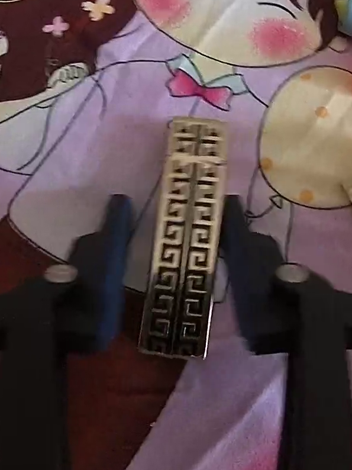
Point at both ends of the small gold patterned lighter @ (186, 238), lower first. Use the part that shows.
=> (173, 356) and (197, 118)
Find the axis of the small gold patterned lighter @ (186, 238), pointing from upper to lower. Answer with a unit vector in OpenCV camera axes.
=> [-0.10, 0.98, -0.15]
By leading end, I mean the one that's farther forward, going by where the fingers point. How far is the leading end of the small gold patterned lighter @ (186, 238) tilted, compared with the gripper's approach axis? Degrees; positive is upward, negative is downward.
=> 47
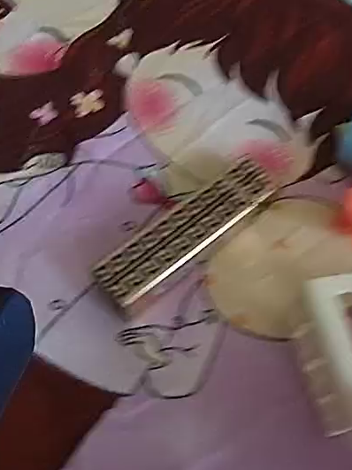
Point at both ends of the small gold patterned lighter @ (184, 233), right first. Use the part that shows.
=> (264, 170) and (105, 295)
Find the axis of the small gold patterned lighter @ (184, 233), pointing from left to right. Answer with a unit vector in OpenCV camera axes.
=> [0.75, -0.59, 0.29]
